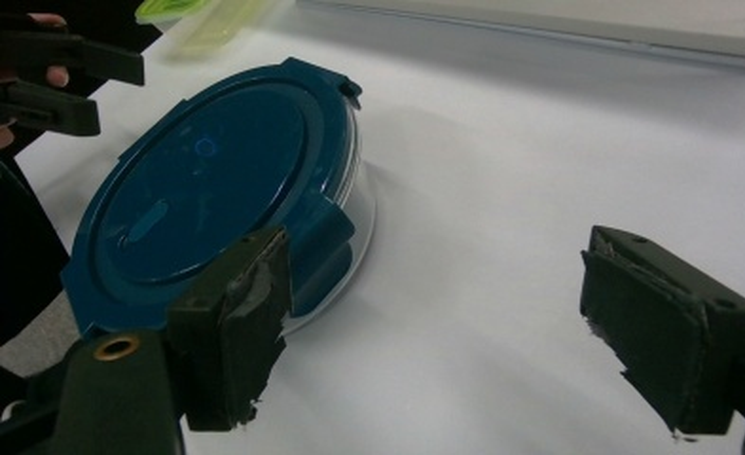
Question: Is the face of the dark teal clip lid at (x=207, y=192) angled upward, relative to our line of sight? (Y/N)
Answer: Y

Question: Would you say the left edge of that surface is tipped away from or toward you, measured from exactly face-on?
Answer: away

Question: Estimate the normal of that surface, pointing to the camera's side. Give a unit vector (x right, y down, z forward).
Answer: [-0.39, -0.50, -0.78]

